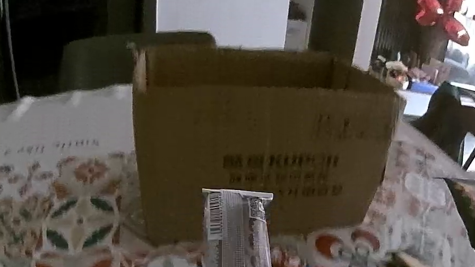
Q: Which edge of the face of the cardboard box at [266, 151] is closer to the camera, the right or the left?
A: left
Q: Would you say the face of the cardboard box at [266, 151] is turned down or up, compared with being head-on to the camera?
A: down
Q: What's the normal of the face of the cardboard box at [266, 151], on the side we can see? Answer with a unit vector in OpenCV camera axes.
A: [0.19, 0.47, -0.86]
